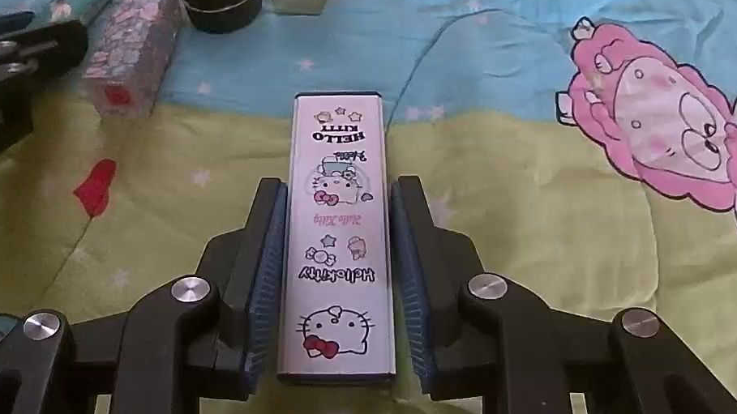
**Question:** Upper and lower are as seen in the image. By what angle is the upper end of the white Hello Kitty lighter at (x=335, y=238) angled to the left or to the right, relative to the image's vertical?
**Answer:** 1 degree to the left

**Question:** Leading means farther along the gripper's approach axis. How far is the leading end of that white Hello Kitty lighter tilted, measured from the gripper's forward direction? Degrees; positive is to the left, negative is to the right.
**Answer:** 1

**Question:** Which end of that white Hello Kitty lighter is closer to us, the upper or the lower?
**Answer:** the lower end

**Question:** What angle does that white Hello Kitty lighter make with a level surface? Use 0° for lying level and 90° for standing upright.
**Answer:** 4 degrees

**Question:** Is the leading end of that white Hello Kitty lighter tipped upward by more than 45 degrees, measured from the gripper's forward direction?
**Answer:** no

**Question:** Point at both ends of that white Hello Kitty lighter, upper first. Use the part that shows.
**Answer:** (x=334, y=92) and (x=337, y=382)

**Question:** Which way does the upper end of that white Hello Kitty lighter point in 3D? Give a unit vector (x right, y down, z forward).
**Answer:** (-0.04, -0.90, 0.42)

